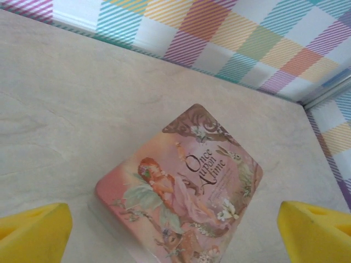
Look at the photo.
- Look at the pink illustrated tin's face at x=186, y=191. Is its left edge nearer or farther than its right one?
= Nearer.
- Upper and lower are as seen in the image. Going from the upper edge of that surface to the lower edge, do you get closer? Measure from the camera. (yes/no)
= Yes.
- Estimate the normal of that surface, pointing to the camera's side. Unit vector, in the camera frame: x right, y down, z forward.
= x=0.45, y=-0.47, z=-0.76
